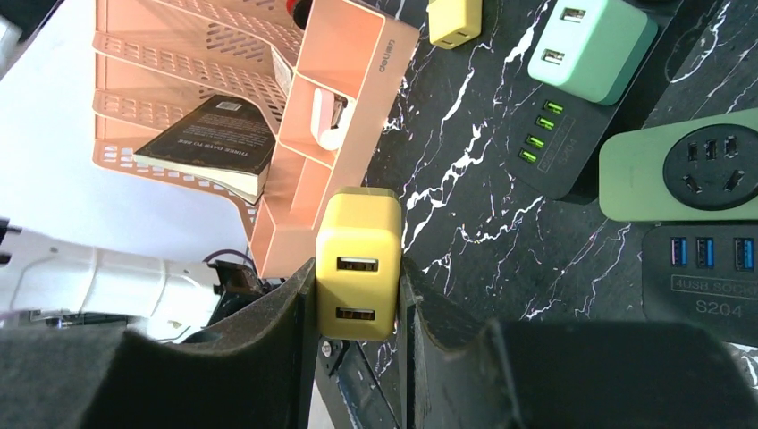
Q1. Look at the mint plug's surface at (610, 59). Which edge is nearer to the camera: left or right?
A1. the left edge

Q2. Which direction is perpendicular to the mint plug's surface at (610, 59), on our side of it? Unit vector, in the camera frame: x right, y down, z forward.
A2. x=0.39, y=0.51, z=-0.77

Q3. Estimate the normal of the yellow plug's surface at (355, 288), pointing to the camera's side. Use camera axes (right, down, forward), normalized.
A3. x=-0.04, y=0.33, z=-0.94

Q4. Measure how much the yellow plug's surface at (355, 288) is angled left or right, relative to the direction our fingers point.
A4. 4 degrees left

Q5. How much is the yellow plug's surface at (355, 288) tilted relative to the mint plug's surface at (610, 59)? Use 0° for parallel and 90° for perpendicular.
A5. 29 degrees

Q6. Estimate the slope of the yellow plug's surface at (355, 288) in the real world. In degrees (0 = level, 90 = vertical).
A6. 56 degrees

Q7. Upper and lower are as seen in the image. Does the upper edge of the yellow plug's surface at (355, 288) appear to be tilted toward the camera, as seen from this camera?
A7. yes

